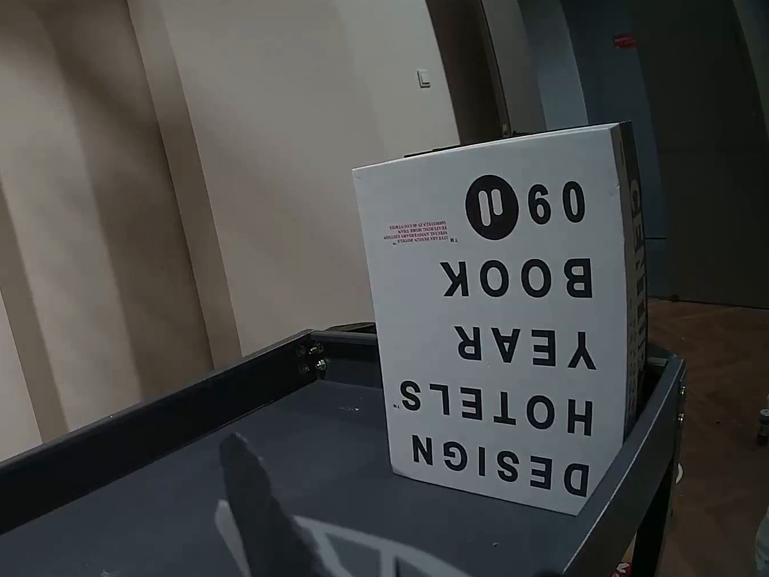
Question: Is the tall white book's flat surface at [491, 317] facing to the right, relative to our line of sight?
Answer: No

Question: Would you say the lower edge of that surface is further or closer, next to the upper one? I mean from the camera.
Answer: Further

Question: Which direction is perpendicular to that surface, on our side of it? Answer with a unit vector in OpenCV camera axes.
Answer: (-0.45, 0.24, -0.86)

